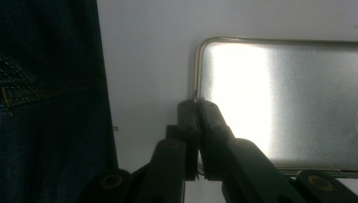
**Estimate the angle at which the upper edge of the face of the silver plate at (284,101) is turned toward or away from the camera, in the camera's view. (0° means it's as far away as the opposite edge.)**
Toward by 15°.

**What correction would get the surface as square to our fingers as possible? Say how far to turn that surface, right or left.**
Turn it left by 2°.

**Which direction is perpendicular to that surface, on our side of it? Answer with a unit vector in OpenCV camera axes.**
[0.04, 0.22, -0.97]

